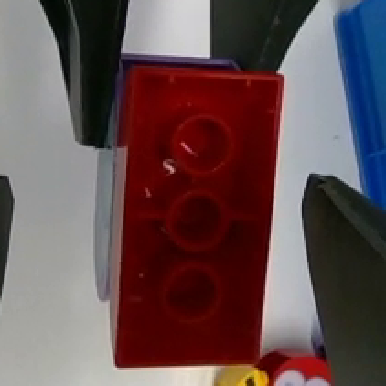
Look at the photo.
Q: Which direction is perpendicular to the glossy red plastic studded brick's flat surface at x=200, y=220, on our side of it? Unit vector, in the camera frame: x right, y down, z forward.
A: x=0.21, y=0.22, z=-0.95
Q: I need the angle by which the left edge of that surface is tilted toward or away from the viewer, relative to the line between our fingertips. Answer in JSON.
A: {"direction": "toward", "degrees": 10}
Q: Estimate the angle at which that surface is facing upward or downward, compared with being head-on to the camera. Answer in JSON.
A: {"direction": "down", "degrees": 15}
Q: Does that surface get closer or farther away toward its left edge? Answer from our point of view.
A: closer
